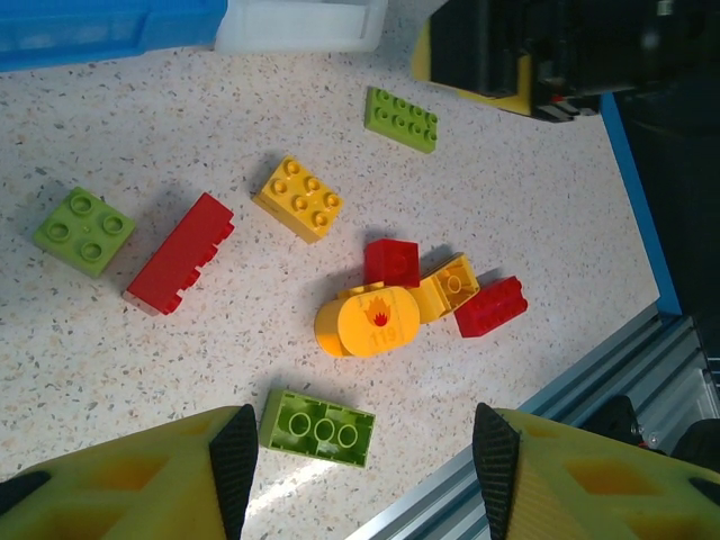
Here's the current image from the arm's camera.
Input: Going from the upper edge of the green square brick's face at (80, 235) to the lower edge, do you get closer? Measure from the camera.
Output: Yes.
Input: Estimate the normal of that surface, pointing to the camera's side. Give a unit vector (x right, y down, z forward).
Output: x=0.52, y=-0.14, z=-0.84
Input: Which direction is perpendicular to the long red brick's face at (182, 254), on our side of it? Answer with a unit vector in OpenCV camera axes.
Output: x=0.54, y=-0.15, z=-0.83
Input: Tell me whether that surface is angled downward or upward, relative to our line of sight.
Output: Up.
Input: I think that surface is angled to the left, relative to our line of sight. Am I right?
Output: No.
